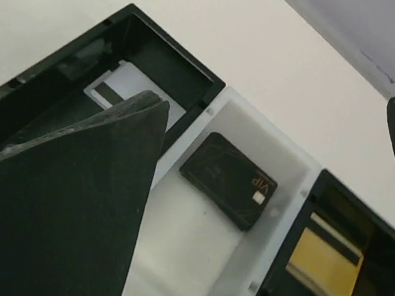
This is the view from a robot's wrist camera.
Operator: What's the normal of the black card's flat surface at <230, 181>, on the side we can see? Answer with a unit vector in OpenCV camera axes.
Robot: (0.27, -0.28, -0.92)
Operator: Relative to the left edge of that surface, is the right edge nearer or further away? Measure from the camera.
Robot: Further away.
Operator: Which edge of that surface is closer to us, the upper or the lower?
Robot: The lower edge.
